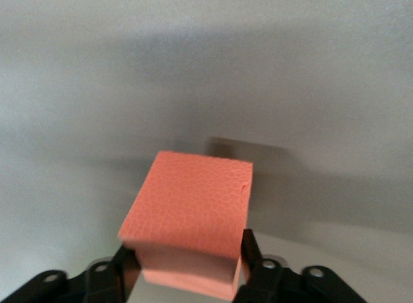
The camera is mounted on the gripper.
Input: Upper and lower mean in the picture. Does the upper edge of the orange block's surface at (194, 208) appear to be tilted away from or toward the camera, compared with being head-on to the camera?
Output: away
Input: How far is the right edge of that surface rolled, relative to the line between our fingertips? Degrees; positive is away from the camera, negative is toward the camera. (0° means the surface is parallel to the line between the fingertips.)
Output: -3
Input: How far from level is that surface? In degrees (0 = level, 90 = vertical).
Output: 65 degrees
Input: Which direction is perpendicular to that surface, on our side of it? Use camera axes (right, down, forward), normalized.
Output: (-0.05, -0.63, -0.77)
